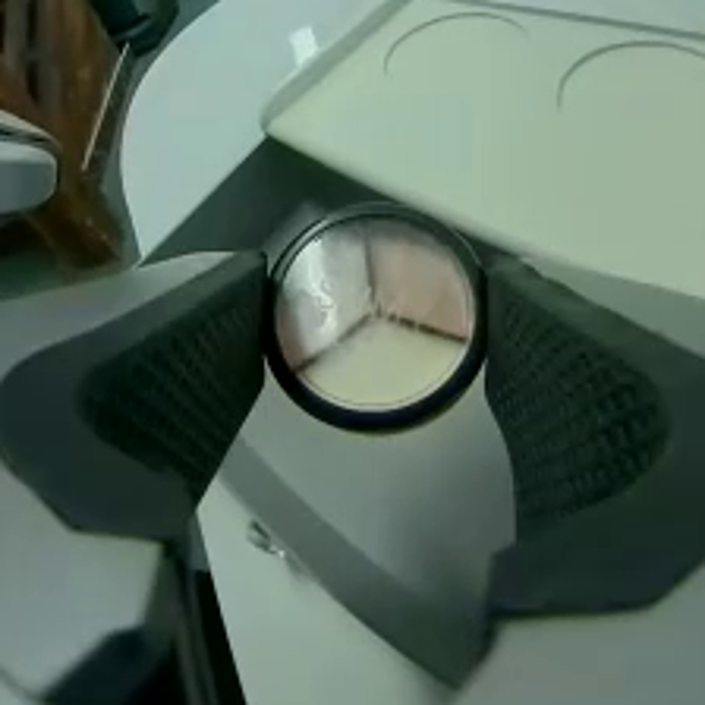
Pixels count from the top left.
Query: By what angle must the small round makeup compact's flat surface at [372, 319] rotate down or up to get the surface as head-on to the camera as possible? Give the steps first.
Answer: Normal (right, down, forward): x=-0.04, y=0.15, z=-0.99
Result: turn it 5° up
